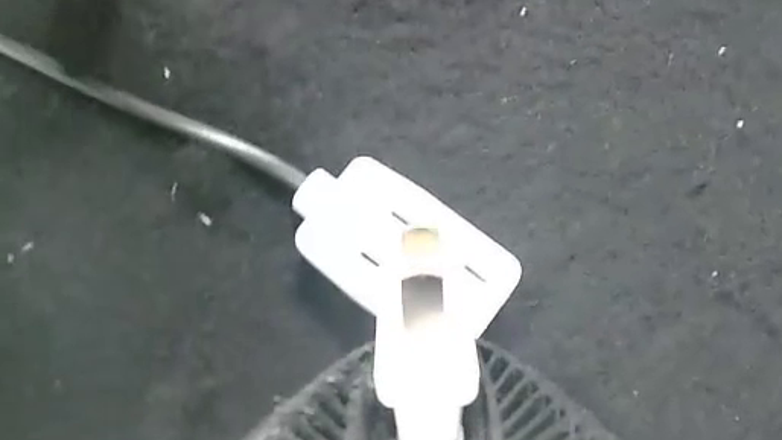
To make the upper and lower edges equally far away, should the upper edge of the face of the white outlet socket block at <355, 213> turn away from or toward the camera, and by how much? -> turn it 18 degrees toward the camera
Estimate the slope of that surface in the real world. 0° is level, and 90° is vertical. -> 12 degrees
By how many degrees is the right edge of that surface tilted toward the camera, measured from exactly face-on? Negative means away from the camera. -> 11
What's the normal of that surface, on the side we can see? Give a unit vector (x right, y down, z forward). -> x=-0.14, y=-0.30, z=-0.94
